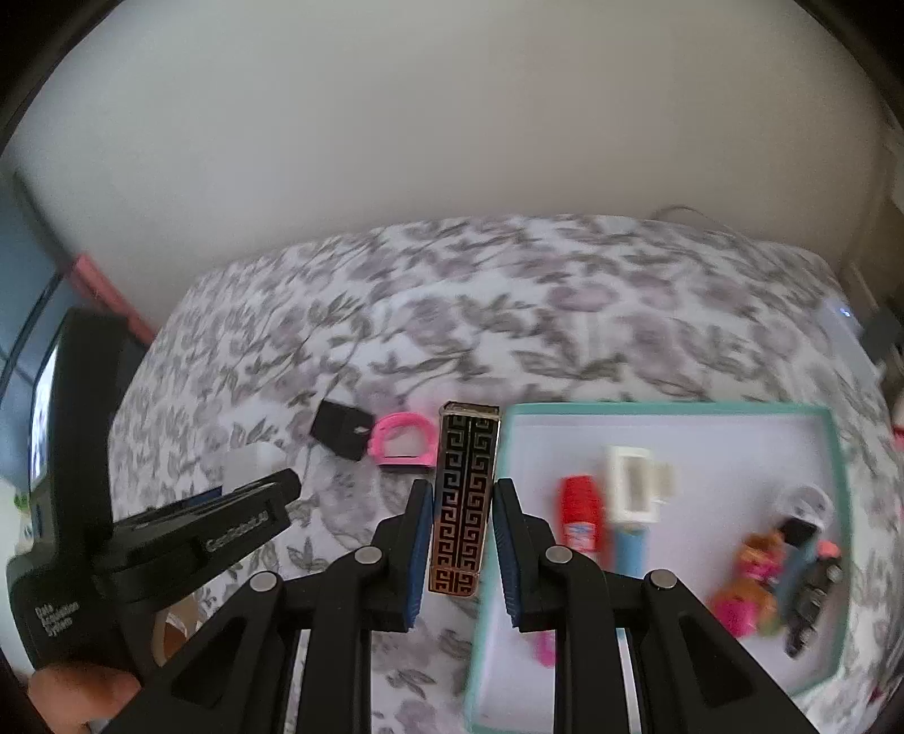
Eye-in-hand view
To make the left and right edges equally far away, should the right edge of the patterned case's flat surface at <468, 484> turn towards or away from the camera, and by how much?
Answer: turn it away from the camera by 3°
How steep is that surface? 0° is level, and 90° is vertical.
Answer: 35°
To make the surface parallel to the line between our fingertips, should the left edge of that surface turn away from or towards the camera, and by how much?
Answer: turn it towards the camera by 4°
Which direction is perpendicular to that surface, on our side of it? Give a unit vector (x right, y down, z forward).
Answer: x=-0.09, y=-0.02, z=-1.00
